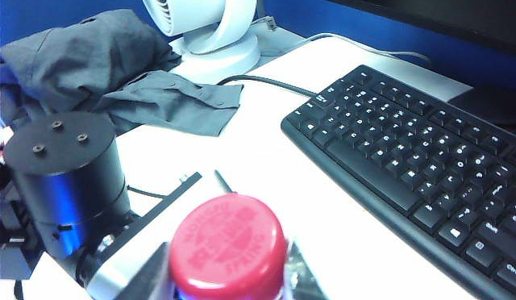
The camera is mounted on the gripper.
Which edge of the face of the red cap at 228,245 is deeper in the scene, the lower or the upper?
upper
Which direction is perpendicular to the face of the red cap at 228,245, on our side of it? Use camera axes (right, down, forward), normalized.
x=-0.04, y=-0.76, z=-0.65
